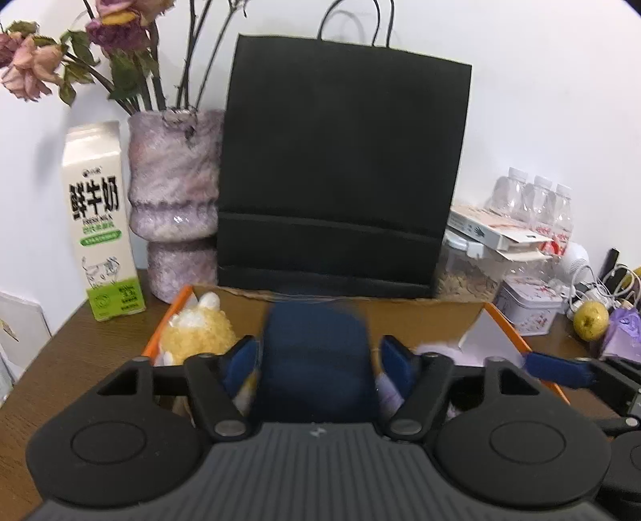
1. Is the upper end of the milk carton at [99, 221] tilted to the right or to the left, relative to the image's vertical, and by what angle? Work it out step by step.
Ends: upper [93, 123]; lower [120, 317]
Result: Left by 8°
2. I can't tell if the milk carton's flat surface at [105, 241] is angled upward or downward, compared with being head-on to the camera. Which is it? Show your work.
Normal (right, down, forward): (0.60, 0.38, -0.70)
Result: Down
